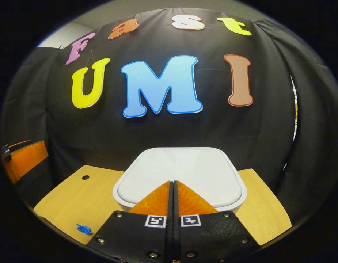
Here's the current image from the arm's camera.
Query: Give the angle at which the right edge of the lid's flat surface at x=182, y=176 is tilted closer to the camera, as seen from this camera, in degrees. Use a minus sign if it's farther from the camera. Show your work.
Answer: Normal (right, down, forward): [-0.05, -0.95, -0.29]
Result: 0
